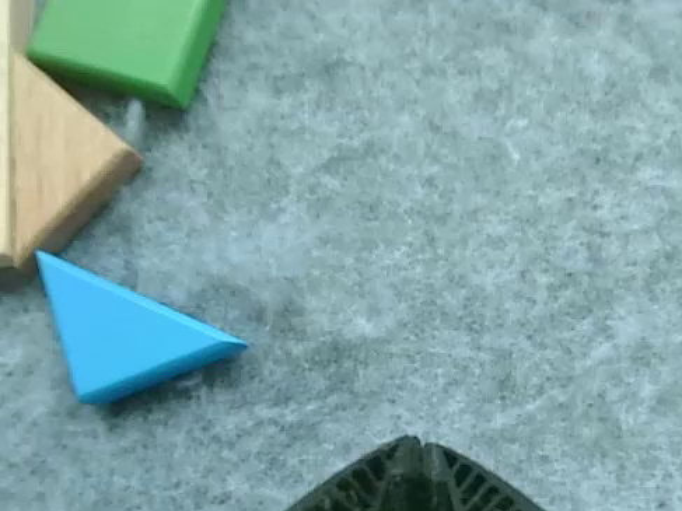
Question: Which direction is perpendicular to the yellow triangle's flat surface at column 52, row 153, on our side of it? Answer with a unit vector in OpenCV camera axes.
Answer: [-0.20, -0.25, -0.95]

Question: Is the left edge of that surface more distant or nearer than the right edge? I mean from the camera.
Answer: More distant

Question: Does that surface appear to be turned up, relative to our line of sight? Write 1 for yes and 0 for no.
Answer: 1

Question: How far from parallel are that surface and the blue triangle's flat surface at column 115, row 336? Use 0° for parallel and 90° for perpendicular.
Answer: 4 degrees

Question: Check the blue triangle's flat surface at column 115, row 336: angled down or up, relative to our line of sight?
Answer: Up

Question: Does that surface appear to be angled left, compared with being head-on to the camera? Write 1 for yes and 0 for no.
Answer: 1

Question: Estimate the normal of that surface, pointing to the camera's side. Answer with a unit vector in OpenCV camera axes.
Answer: [-0.17, -0.30, -0.94]

